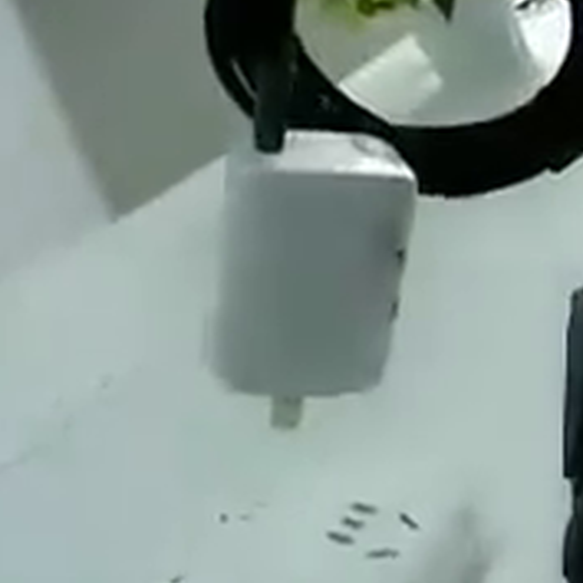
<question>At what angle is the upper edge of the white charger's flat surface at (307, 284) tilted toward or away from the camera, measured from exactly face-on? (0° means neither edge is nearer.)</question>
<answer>Toward by 23°.</answer>
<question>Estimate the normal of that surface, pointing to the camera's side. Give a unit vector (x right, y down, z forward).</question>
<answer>(-0.01, 0.40, -0.92)</answer>
